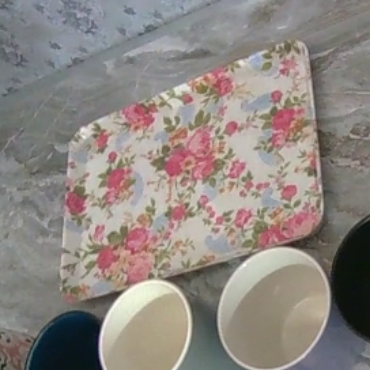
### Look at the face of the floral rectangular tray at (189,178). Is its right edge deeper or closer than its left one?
Closer

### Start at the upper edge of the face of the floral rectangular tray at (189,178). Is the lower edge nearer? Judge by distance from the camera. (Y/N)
Y

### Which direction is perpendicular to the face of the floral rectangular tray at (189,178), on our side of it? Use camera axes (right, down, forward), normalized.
(-0.59, -0.45, -0.67)

